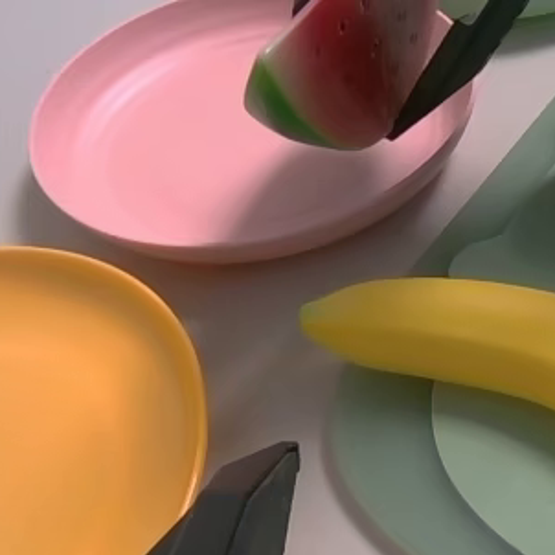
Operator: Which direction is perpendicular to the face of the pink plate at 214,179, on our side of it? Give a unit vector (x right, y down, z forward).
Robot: [-0.23, -0.69, -0.69]
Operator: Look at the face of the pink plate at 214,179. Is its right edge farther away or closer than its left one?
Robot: Closer
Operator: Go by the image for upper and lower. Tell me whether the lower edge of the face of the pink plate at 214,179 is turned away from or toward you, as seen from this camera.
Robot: Toward
